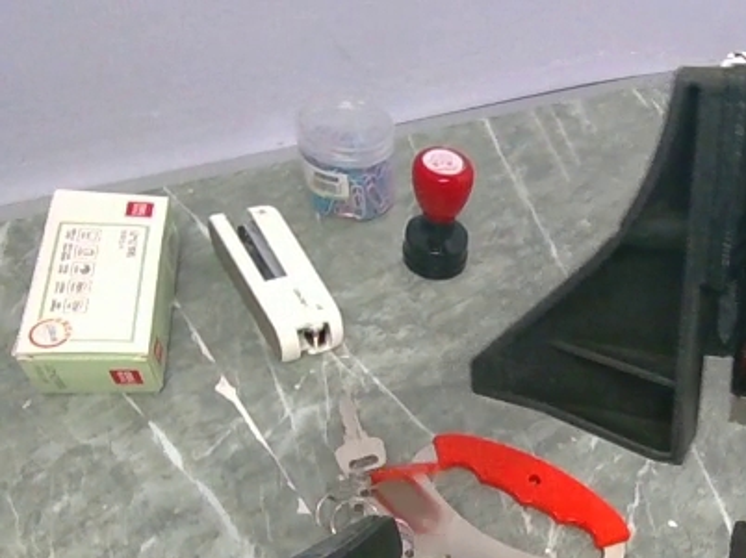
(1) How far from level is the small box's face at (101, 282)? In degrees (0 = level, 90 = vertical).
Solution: 2 degrees.
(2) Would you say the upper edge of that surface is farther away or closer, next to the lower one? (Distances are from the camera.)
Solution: Farther away.
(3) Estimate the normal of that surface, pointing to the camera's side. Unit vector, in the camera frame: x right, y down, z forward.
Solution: [0.03, -0.69, -0.72]
